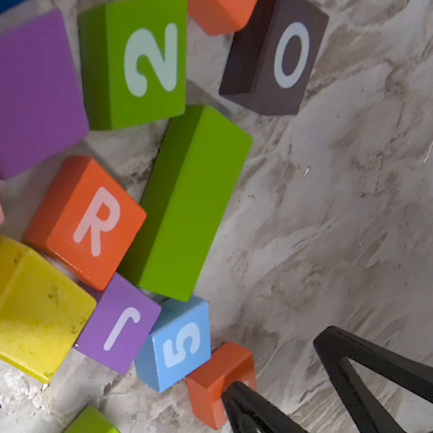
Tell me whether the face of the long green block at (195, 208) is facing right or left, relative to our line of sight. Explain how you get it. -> Normal (right, down, forward): [0.74, 0.19, -0.65]
Result: Right
